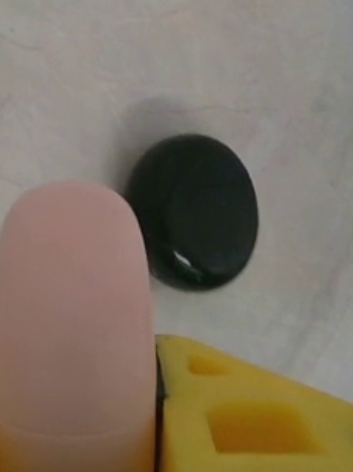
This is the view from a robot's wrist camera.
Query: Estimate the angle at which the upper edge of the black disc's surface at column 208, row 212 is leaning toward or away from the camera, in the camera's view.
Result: Away by 6°.
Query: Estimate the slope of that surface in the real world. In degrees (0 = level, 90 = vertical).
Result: 4°.
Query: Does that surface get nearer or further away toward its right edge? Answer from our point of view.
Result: Further away.
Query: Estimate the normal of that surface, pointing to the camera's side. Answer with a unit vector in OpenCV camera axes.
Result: (0.68, -0.04, -0.73)
